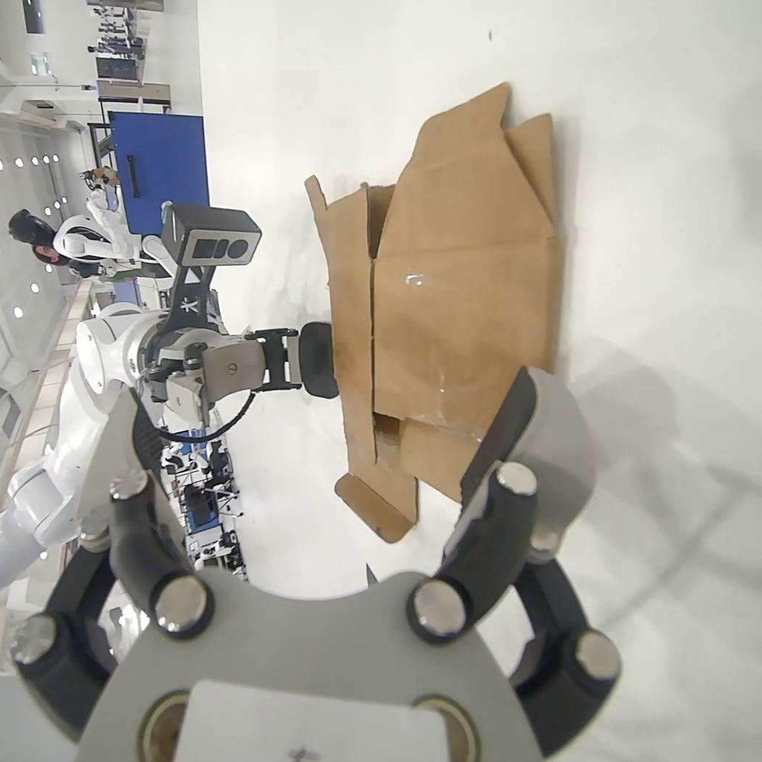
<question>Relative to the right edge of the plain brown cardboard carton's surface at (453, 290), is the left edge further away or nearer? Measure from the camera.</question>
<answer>Further away.</answer>
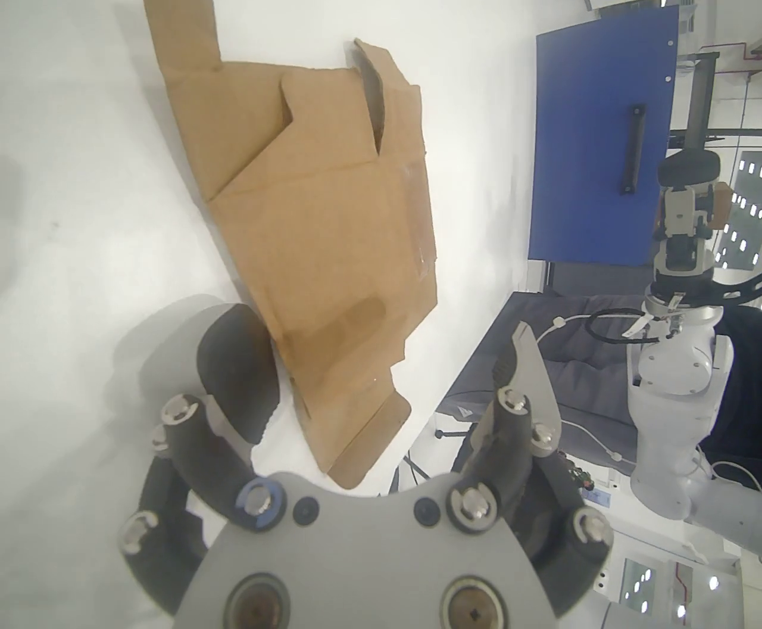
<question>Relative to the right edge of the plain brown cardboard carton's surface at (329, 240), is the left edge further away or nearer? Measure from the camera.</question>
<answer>Nearer.</answer>
